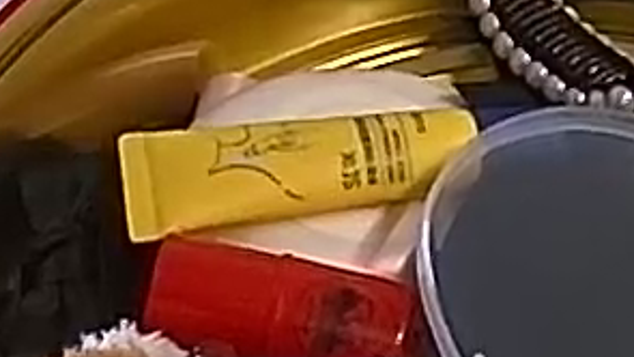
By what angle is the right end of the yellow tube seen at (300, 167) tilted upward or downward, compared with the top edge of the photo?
8° up
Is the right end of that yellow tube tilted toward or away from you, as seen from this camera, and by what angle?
5° away
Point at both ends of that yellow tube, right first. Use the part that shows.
(478, 142) and (123, 195)
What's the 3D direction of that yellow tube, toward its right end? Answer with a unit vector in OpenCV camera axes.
[0.99, -0.14, 0.09]
